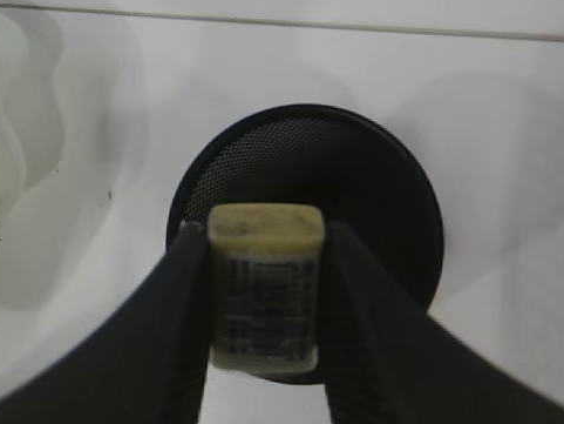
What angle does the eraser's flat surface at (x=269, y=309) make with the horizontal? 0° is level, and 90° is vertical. 38°
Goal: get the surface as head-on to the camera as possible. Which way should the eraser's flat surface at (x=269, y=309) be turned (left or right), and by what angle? turn it right by 1°
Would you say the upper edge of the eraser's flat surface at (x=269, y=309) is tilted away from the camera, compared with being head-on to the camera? nope
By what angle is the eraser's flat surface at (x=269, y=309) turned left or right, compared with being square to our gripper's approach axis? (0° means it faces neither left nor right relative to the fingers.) left by 3°
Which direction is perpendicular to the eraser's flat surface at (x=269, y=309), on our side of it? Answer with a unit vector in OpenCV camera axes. x=0.00, y=0.42, z=-0.91
